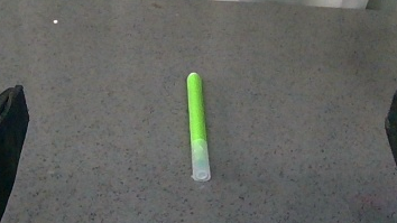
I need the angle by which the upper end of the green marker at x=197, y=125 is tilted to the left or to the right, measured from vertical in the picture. 5 degrees to the left.
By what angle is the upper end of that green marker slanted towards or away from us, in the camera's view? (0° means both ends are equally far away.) 43 degrees away from us.
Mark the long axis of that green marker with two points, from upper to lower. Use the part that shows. x=193, y=73 and x=202, y=181
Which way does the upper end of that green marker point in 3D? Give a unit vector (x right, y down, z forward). [-0.06, -0.72, 0.69]
